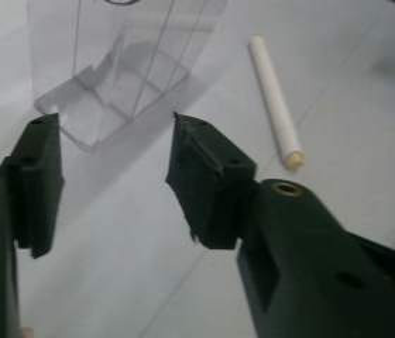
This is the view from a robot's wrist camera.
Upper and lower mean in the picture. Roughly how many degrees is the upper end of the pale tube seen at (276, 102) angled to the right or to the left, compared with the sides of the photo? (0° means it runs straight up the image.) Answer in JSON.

{"direction": "left", "degrees": 17}

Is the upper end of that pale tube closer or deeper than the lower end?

Deeper.

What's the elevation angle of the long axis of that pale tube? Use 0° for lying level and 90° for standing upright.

0°.

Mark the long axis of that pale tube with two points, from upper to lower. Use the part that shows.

(255, 35) and (296, 169)

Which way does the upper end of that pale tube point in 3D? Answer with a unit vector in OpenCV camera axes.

x=-0.07, y=-0.83, z=0.55

